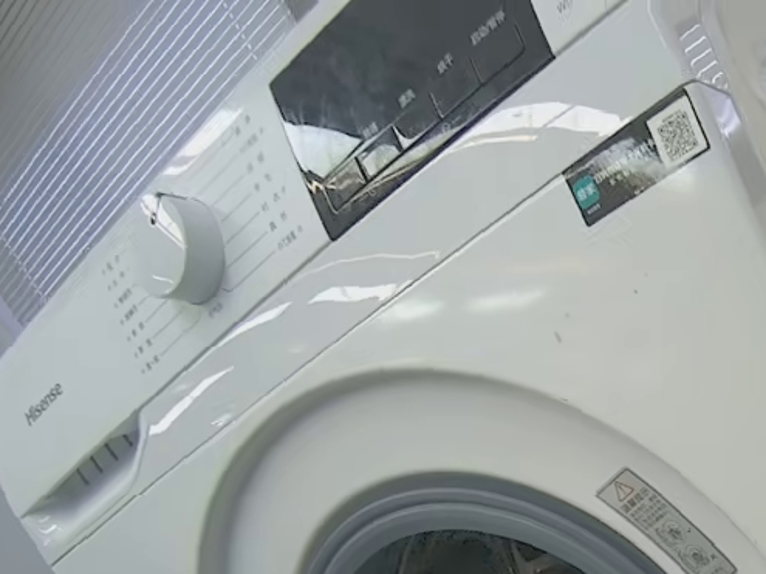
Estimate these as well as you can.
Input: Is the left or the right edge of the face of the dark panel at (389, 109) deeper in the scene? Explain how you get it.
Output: Normal (right, down, forward): (-0.70, 0.02, -0.72)
Result: The left edge.
